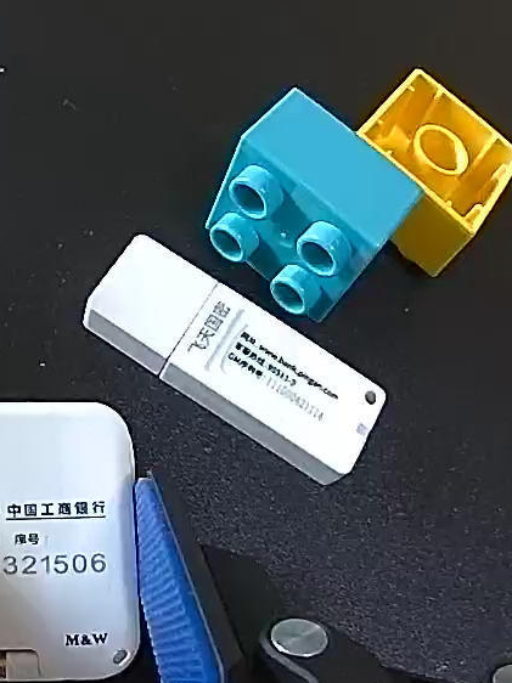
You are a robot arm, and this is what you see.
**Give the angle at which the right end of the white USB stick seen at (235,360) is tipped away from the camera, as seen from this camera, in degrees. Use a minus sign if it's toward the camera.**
2

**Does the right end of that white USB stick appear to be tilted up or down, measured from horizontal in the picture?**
Down

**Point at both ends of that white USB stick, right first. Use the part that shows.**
(364,450) and (104,273)

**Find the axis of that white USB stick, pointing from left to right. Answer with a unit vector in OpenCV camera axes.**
(0.83, 0.55, 0.04)

